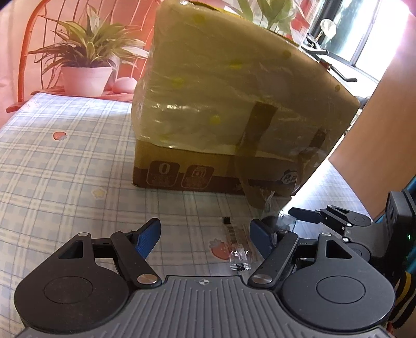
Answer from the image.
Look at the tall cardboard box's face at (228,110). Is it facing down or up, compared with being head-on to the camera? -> Down.
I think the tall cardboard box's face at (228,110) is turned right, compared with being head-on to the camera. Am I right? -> Yes.
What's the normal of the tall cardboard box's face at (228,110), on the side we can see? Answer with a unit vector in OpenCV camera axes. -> x=0.20, y=0.70, z=-0.69
